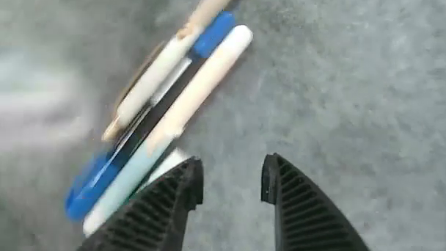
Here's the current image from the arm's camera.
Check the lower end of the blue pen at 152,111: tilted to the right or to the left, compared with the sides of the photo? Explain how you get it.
Ends: lower 66,216; upper 231,14
Result: left
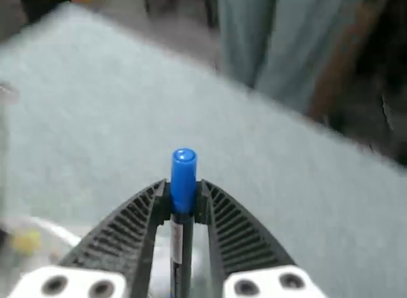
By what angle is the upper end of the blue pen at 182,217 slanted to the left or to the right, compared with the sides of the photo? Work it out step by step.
Ends: upper 184,148; lower 180,297
Result: 1 degree right
